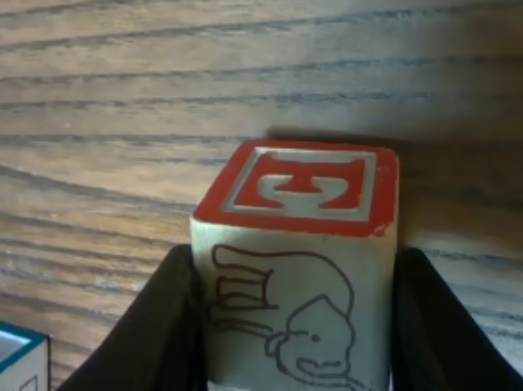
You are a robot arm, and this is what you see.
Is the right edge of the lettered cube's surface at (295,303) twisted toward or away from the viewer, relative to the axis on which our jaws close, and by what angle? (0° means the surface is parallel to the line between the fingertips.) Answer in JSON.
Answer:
{"direction": "toward", "degrees": 6}
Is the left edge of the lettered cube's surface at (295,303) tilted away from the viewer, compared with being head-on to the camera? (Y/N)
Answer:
Y
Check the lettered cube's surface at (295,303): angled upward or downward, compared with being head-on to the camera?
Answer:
Down
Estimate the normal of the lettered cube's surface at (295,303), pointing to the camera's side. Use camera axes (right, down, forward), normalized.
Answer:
x=-0.21, y=0.39, z=-0.90
